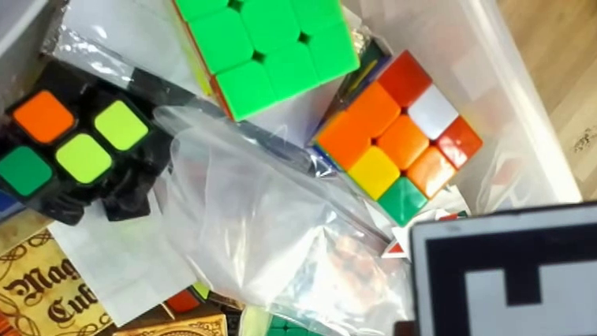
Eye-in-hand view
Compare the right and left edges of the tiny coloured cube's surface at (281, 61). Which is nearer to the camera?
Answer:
left
